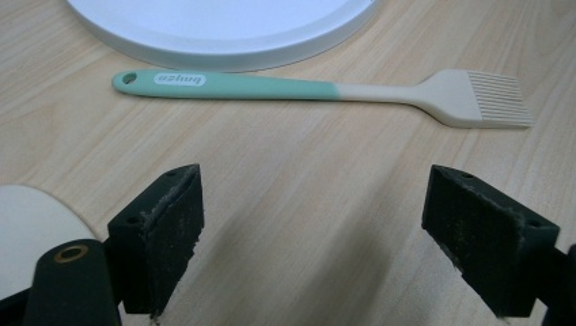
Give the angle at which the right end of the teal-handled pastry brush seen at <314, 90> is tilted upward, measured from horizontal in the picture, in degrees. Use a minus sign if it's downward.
-3
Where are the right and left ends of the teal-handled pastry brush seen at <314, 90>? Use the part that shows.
<536, 102> and <112, 81>
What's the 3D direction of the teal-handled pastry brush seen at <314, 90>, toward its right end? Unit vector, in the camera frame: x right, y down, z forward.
[1.00, 0.04, 0.03]
